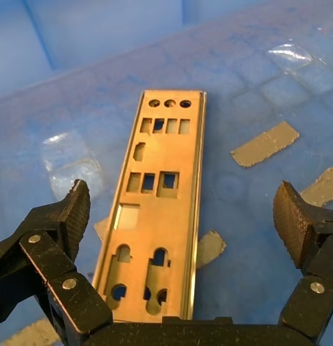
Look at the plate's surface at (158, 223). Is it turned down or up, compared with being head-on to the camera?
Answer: up
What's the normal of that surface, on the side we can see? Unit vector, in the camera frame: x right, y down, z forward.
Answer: x=-0.09, y=-0.58, z=-0.81
